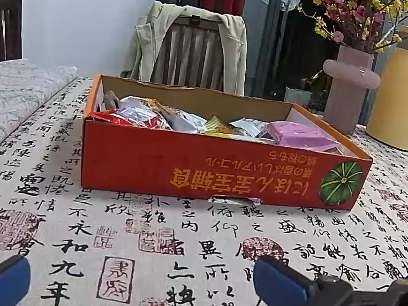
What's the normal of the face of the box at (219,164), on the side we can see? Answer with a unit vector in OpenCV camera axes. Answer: (0.20, 0.44, -0.88)
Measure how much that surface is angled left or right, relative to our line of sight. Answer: Right by 16 degrees
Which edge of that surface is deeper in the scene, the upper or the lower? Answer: The lower edge
